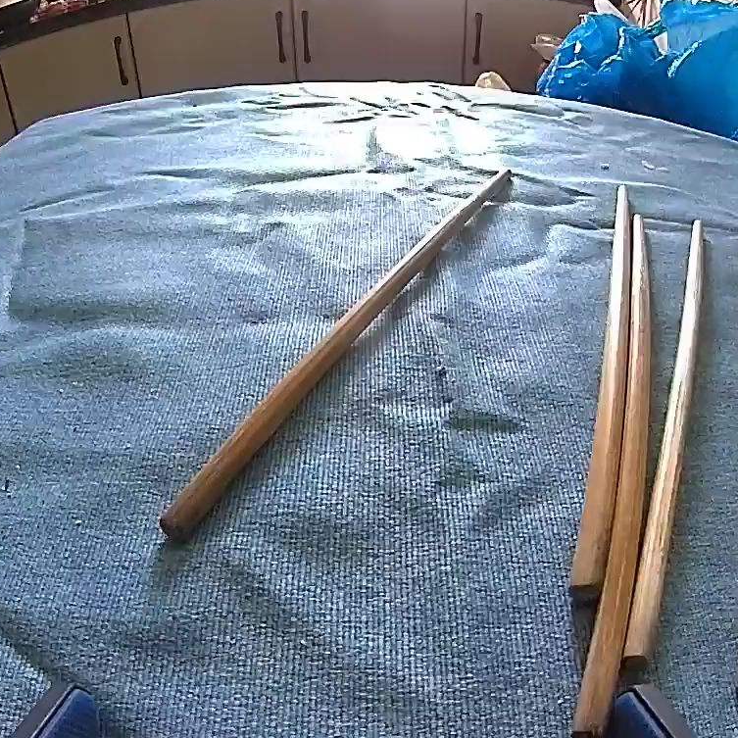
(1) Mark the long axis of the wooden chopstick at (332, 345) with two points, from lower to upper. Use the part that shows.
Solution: (166, 534) and (508, 169)
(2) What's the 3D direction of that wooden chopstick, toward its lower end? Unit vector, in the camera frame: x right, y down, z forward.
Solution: [-0.47, 0.58, -0.67]
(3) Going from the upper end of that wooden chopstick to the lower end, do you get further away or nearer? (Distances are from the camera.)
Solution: nearer
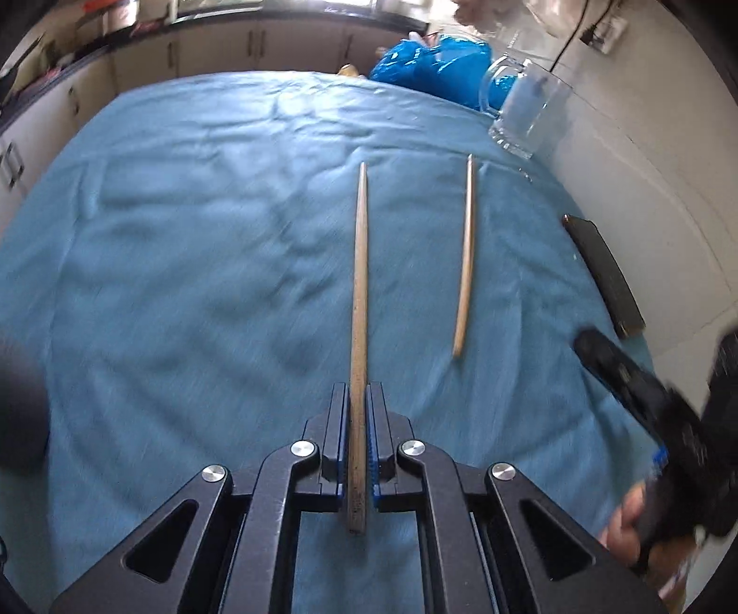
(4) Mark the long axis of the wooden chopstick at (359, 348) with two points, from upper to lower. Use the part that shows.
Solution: (362, 162) and (356, 533)
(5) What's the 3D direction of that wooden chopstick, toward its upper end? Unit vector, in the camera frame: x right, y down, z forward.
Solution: [0.00, -0.85, 0.52]
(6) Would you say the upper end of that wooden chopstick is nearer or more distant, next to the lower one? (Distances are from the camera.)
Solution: more distant
